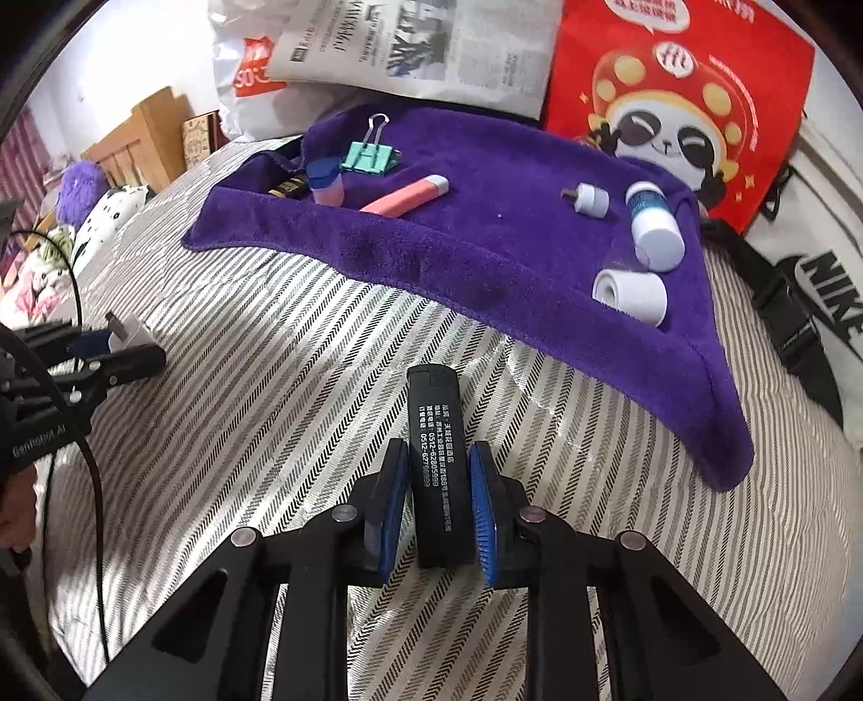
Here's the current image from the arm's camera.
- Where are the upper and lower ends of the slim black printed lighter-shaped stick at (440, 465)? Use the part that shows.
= (430, 363) and (450, 567)
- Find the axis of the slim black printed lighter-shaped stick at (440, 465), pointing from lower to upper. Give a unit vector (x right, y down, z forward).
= (-0.08, -0.84, 0.53)
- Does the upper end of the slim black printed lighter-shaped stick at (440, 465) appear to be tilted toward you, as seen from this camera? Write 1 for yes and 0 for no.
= 0
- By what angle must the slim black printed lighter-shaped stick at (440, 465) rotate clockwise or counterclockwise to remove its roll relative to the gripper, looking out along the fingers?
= Turn it CW by 7°
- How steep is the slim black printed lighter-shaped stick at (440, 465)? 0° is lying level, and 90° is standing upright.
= 1°
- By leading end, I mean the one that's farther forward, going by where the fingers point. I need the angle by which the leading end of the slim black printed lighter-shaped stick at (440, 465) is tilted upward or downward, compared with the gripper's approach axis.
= Up by 46°
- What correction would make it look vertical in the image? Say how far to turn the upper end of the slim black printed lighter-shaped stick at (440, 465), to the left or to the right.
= Turn it right by 6°
